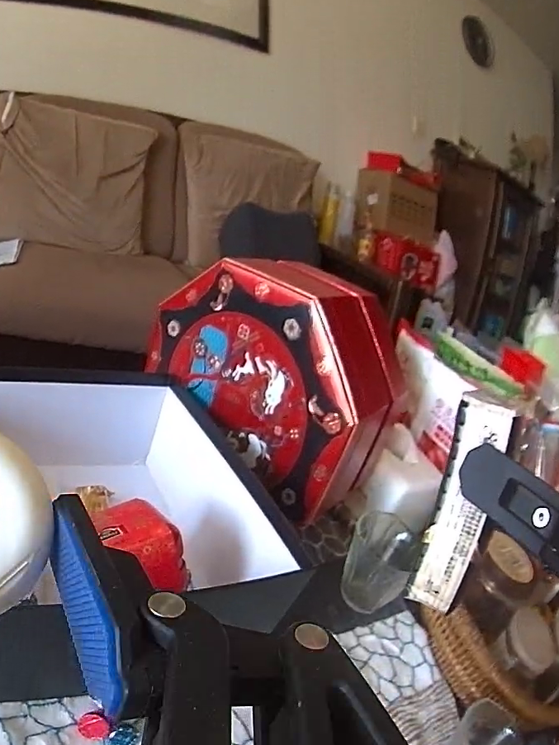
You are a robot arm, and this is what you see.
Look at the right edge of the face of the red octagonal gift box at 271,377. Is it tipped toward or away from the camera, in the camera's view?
Toward
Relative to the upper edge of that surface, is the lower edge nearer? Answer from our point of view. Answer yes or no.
No
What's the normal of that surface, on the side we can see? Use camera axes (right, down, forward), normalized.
[-0.52, 0.12, -0.85]
